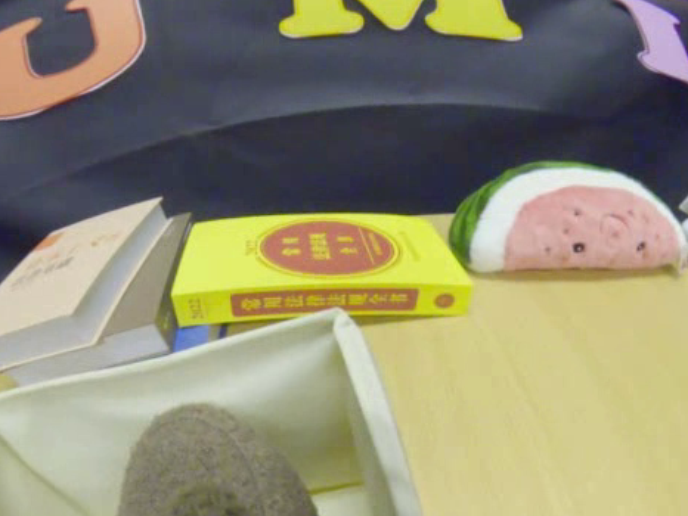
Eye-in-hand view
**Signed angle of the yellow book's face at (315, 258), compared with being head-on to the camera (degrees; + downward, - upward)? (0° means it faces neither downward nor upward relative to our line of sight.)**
-60

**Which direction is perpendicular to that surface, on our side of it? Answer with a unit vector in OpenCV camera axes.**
(0.06, -0.87, -0.49)

